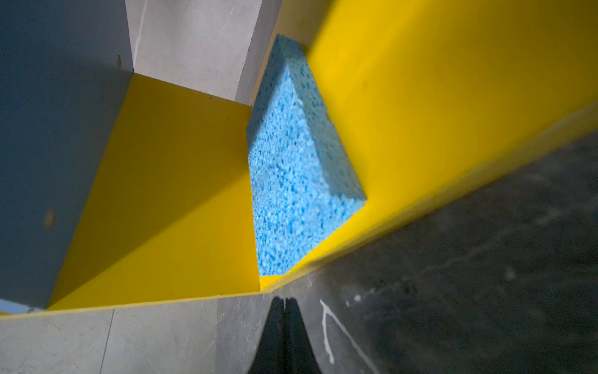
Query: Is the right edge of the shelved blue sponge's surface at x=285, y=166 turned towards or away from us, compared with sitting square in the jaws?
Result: Towards us
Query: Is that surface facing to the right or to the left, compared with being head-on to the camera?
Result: To the left
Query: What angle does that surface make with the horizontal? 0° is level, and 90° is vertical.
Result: 1 degree
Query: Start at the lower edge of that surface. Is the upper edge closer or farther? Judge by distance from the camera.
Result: Farther
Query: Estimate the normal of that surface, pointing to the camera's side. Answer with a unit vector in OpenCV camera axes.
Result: (-0.86, -0.10, -0.49)
